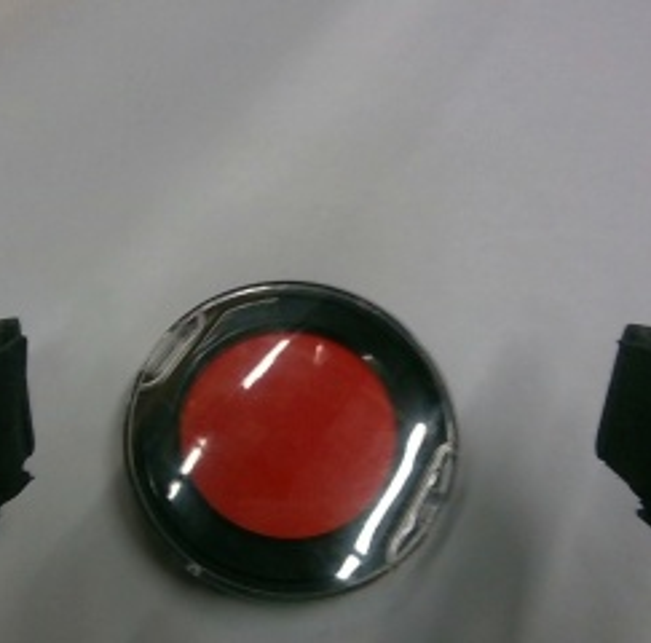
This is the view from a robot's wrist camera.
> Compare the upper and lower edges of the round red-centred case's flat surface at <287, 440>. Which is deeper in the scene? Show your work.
Normal (right, down, forward): x=0.13, y=-0.45, z=-0.88
Result: Upper.
